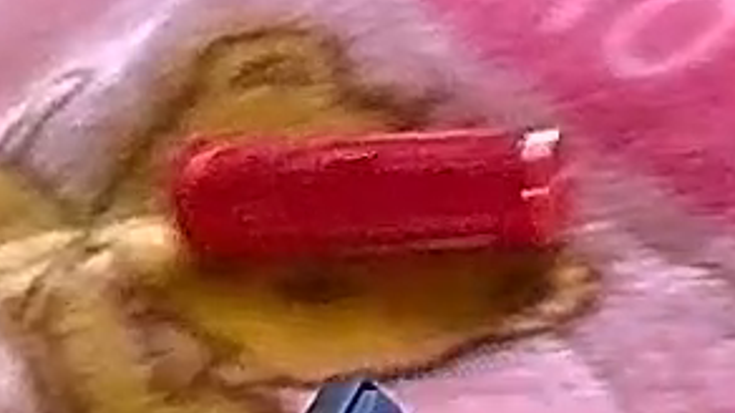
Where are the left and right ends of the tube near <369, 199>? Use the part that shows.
<166, 199> and <572, 197>
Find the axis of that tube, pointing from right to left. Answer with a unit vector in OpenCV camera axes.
(-0.94, 0.01, 0.34)
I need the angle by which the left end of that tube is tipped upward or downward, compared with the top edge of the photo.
0°
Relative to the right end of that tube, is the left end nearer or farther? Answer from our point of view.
farther
